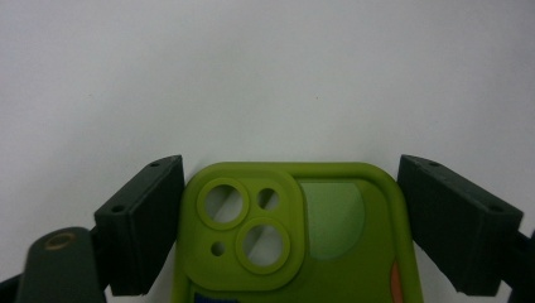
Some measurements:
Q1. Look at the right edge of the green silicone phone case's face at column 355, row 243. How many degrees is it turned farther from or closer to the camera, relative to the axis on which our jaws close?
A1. Farther from the camera by 1 degree.

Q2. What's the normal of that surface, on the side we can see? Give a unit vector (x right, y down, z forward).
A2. (0.01, -0.30, -0.95)

